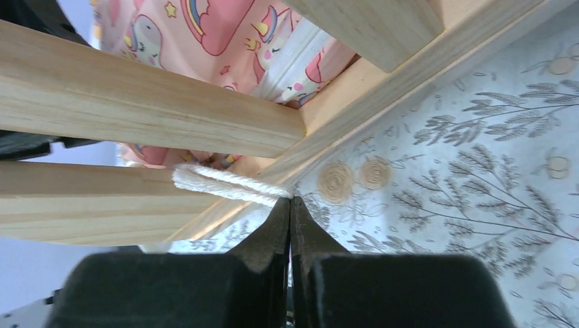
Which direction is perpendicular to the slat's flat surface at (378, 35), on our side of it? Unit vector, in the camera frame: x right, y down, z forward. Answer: (0.32, 0.87, -0.37)
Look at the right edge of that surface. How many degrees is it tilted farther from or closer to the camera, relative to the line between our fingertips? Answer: 18 degrees farther.
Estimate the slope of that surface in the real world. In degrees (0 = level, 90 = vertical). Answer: 90 degrees.
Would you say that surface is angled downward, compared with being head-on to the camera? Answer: Yes.
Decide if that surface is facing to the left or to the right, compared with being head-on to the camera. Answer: Right.
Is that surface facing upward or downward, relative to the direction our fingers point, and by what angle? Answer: 18 degrees down.
